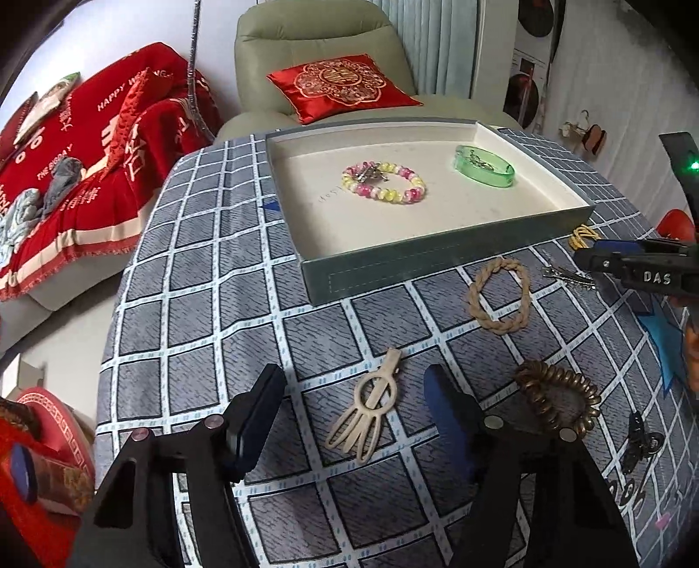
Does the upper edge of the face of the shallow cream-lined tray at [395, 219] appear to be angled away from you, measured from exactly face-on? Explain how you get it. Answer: Normal (right, down, forward): (-0.01, -0.63, -0.78)
Result: Yes.
